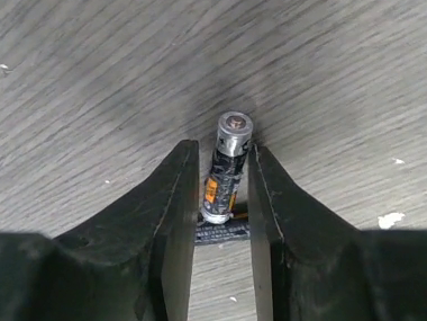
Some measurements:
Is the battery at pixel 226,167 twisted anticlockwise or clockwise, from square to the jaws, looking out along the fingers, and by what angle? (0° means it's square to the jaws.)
clockwise by 10 deg
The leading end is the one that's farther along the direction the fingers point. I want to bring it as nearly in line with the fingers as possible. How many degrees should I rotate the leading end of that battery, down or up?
turn it down by 75 deg
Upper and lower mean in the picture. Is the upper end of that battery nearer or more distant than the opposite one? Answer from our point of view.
nearer
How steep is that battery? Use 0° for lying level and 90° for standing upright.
4 deg
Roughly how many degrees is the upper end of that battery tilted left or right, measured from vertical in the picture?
right by 13 deg
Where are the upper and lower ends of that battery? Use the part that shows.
239,112 and 213,224
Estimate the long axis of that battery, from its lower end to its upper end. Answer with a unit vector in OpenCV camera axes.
[0.15, -0.73, -0.67]
